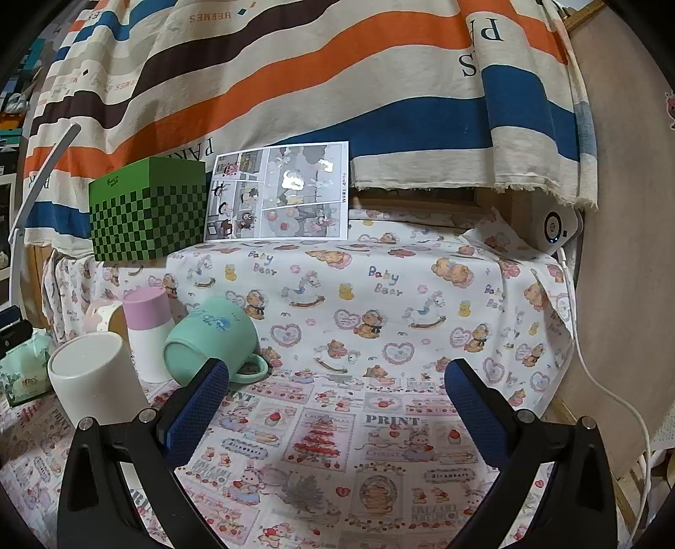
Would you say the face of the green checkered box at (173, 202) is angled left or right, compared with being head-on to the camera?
right
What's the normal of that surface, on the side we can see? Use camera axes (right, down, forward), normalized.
[0.99, 0.03, -0.11]
